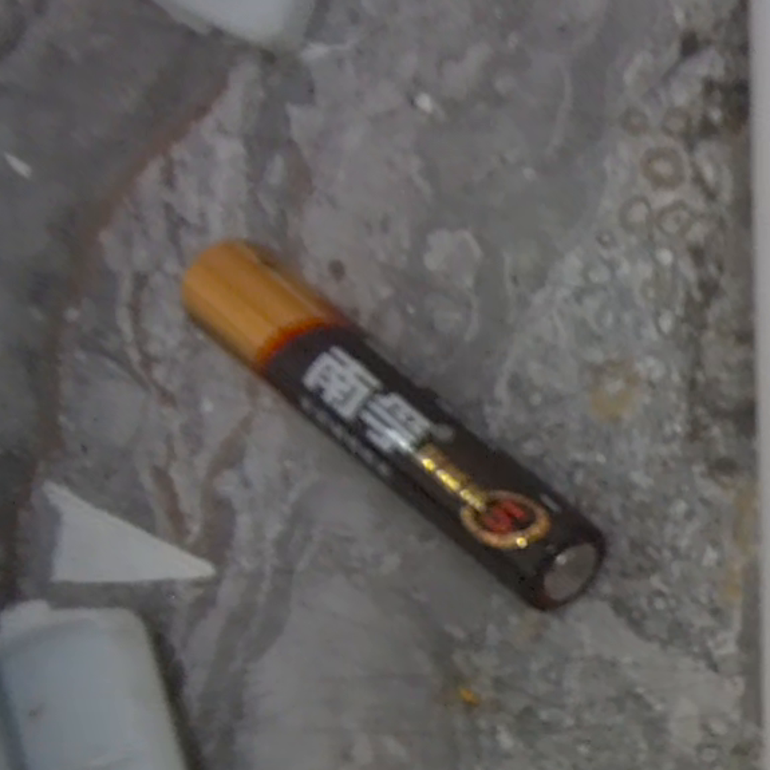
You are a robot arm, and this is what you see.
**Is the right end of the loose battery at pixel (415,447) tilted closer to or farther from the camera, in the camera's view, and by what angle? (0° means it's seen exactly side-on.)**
closer by 36°

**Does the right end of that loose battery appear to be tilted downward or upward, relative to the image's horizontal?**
down

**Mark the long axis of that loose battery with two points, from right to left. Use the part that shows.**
(588,591) and (193,261)

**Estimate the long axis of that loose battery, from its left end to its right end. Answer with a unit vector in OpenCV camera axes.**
[0.60, 0.52, -0.60]

